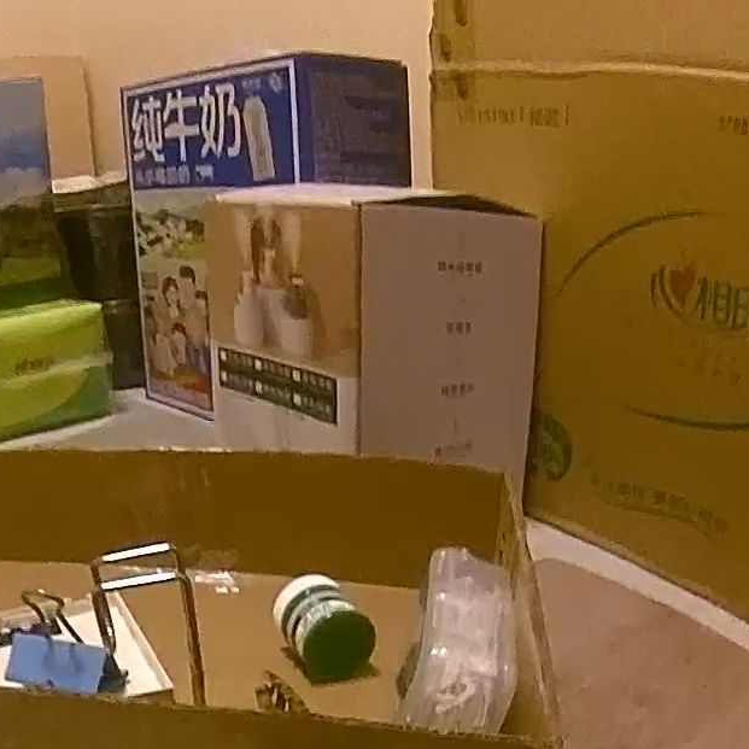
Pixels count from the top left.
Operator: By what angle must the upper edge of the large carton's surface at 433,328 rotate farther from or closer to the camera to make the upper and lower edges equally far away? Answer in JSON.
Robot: {"turn": "farther", "degrees": 11}
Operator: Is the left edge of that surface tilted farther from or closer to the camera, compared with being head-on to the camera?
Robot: closer
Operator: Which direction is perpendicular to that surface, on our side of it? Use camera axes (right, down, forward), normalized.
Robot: [0.65, 0.17, -0.74]
